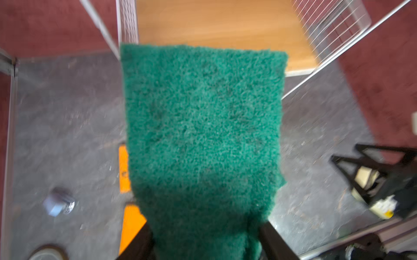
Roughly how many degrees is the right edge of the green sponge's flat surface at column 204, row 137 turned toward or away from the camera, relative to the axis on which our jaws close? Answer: 5° away
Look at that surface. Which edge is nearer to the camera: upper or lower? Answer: upper
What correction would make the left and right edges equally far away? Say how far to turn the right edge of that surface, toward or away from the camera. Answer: turn it 5° toward the camera
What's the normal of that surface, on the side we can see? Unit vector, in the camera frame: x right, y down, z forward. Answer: x=0.11, y=0.18, z=-0.98
